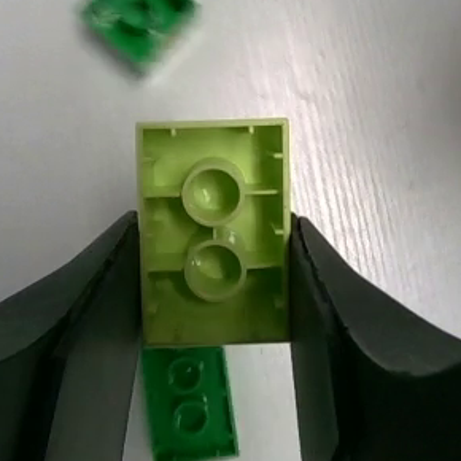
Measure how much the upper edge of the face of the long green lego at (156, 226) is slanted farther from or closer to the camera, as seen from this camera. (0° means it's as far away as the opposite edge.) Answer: 0 deg
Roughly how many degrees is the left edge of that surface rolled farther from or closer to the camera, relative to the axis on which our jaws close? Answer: closer to the camera by 3 deg
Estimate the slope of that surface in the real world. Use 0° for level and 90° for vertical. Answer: 3 deg
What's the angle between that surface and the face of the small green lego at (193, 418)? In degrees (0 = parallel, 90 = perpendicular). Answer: 2 deg
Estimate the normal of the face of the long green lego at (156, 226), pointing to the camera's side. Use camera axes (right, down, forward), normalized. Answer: x=0.03, y=0.01, z=-1.00
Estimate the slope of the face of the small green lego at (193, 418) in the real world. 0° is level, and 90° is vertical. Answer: 3 deg
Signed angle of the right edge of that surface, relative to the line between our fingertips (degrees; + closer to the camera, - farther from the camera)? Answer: -2
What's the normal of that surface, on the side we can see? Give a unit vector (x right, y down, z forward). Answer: x=0.01, y=0.04, z=-1.00
